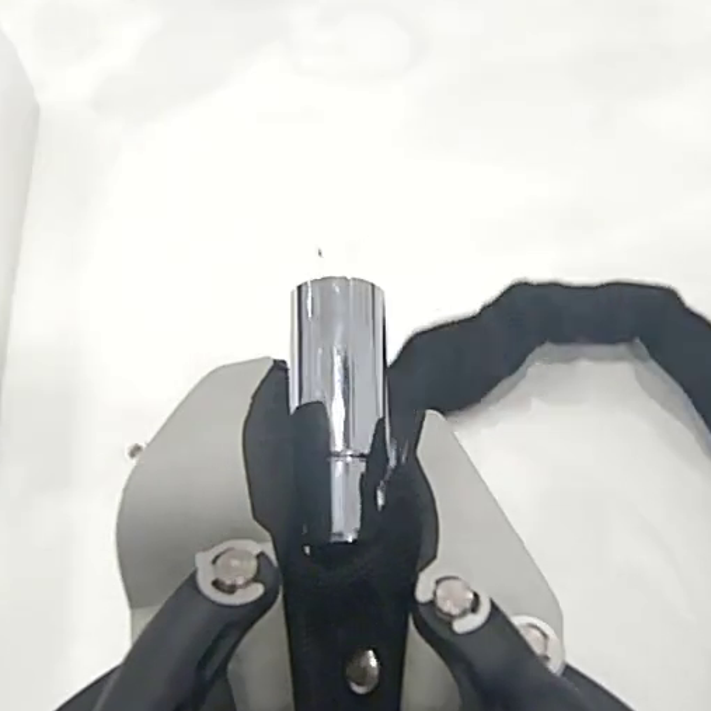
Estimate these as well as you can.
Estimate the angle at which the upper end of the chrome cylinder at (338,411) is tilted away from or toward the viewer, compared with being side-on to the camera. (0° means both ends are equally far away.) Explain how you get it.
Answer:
Ends: upper (335,278); lower (340,544)
Axis, lower to upper (right, down, forward): x=-0.03, y=-0.85, z=0.53
Result: Away from the viewer by 28°
